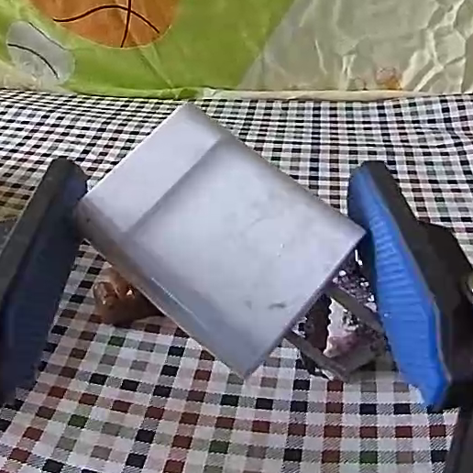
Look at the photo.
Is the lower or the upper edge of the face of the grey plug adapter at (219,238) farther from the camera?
The upper edge
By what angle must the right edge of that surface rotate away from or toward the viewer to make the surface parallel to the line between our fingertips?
Turn it away from the viewer by 4°
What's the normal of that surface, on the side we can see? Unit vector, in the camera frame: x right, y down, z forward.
[-0.03, -0.26, -0.97]
